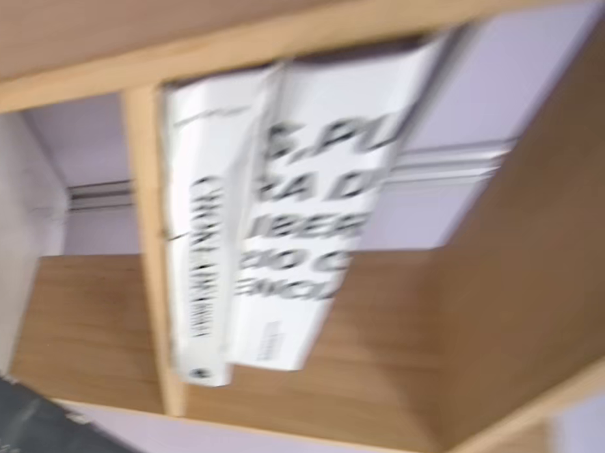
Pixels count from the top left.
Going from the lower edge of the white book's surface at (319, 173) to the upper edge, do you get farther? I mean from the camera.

nope

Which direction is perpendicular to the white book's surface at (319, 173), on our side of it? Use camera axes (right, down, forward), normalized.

x=-0.02, y=0.79, z=-0.62

